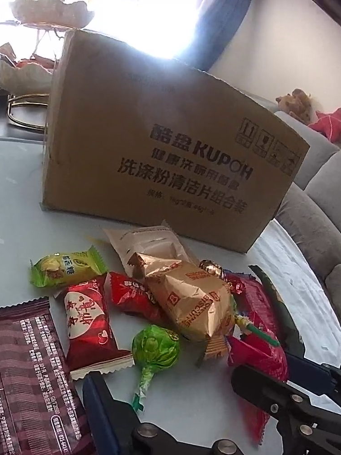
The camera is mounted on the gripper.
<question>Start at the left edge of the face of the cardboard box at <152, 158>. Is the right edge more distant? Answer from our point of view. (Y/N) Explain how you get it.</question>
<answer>Normal (right, down, forward): [0.29, 0.61, -0.74]
Result: Y</answer>
